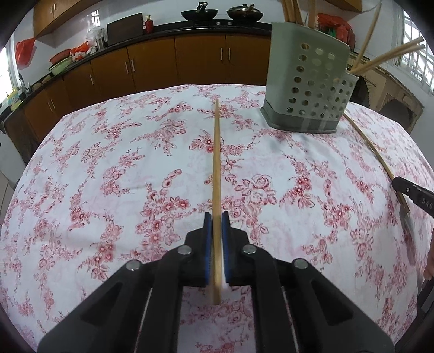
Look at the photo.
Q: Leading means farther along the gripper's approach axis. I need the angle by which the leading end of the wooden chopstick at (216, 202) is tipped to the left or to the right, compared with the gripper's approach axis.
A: 0 degrees
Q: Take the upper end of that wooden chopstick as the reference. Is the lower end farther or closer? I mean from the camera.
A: closer
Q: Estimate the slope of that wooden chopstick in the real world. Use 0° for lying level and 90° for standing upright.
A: 4 degrees
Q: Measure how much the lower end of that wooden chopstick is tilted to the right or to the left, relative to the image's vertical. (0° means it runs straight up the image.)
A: 0 degrees
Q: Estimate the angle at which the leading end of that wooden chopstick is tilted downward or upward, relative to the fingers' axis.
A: 33 degrees up
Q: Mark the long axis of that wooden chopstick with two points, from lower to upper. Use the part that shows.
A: (217, 304) and (216, 99)
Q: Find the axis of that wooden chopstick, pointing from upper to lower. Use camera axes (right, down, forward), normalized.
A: x=0.00, y=0.74, z=-0.67
